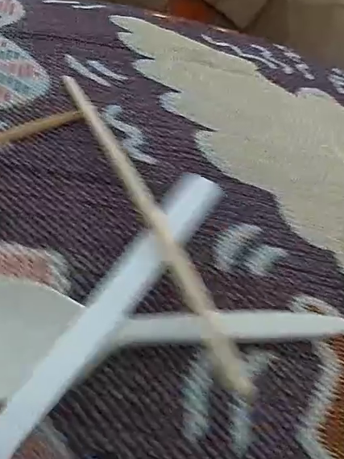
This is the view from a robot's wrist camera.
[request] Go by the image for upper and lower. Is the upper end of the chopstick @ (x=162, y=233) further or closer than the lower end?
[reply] further
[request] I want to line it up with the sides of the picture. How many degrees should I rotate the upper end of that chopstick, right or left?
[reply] turn it right by 29 degrees
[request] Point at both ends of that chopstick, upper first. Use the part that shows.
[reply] (x=63, y=76) and (x=244, y=399)
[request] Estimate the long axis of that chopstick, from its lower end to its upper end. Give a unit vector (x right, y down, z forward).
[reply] [-0.40, -0.69, 0.61]
